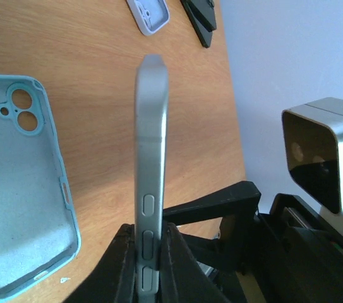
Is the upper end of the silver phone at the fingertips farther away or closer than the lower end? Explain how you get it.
Ends: upper column 152, row 55; lower column 146, row 302
Axis, lower to upper (right, down, forward): x=0.05, y=-0.95, z=-0.31
Result: Closer

